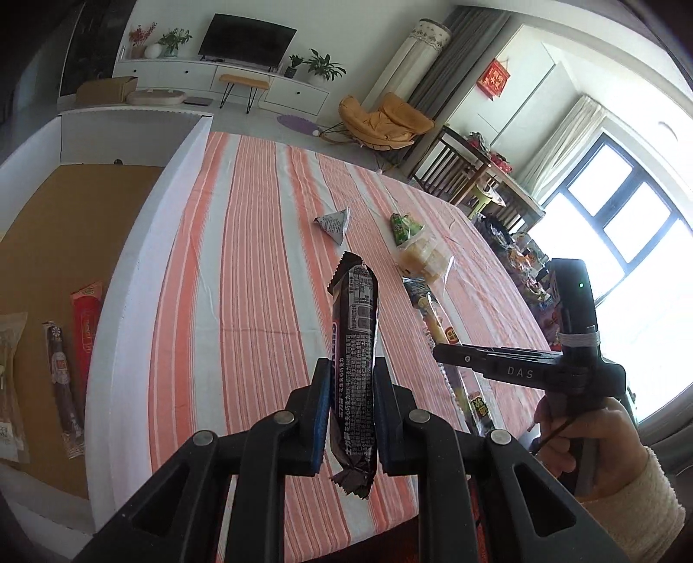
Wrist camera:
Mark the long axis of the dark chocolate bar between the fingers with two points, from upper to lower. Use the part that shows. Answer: (358, 252) and (349, 498)
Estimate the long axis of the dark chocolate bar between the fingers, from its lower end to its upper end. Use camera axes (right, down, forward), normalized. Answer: [0.04, -0.85, 0.52]
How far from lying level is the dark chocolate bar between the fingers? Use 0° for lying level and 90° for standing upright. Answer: 12°
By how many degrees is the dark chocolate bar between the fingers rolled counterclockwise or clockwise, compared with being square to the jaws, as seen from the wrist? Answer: Clockwise by 3°
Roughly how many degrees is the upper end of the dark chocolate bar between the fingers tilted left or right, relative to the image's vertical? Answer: Right by 2°
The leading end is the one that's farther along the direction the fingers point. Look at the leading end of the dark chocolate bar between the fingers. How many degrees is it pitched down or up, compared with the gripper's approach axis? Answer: Up by 47°
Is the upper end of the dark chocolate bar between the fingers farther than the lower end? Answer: Yep
